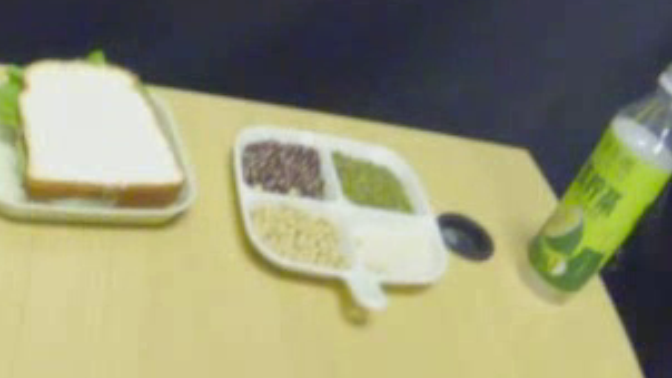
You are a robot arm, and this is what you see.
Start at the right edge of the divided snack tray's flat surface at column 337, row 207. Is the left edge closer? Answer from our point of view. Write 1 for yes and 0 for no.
1
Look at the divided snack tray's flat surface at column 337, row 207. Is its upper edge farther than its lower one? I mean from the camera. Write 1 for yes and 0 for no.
1
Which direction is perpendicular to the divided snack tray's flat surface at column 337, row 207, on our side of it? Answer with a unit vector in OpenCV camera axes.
(0.37, -0.72, -0.58)
